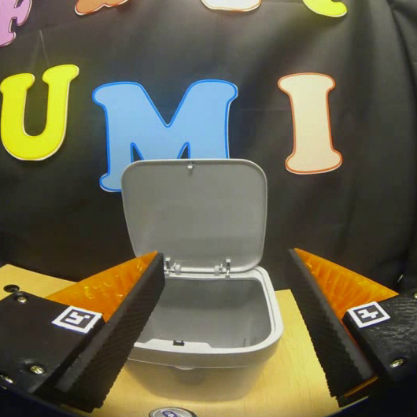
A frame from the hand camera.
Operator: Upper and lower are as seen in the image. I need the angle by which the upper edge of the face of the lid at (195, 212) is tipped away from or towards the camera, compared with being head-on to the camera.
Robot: towards by 24°
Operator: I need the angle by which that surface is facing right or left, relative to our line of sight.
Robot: left by 4°
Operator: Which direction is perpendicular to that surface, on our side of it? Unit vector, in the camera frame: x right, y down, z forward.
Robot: [-0.01, 0.39, -0.92]
